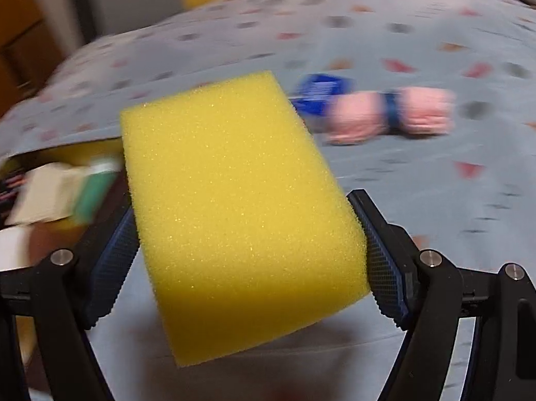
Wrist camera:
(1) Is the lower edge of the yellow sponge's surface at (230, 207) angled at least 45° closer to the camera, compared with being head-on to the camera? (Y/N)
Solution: N
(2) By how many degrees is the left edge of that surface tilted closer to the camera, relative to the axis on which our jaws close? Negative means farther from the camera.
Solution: 0
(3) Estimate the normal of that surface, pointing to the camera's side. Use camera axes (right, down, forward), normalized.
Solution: [0.06, -0.44, -0.90]
